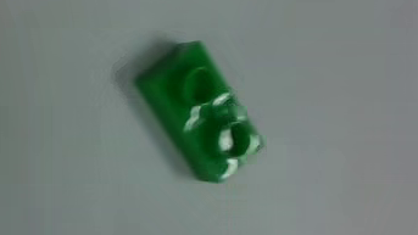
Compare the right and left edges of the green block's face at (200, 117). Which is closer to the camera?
The left edge.
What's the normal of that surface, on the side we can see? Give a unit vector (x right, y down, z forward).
x=0.46, y=0.04, z=-0.89
